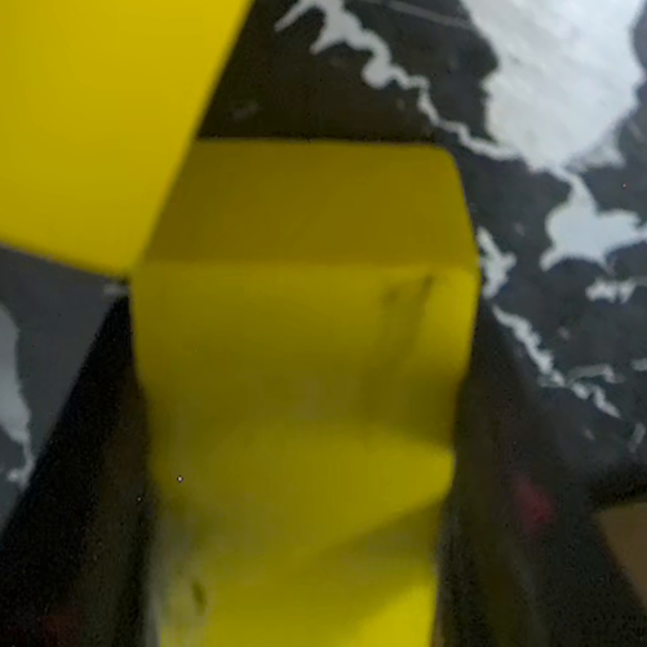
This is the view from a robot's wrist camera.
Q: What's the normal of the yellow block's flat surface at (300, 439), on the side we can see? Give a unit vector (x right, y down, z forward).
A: (0.05, 0.74, -0.67)
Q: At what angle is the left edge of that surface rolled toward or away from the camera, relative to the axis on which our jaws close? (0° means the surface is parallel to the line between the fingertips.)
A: 2 deg toward the camera
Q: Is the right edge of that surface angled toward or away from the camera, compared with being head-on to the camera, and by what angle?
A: 3 deg away from the camera
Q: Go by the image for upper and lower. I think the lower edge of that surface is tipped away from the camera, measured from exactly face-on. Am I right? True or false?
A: true
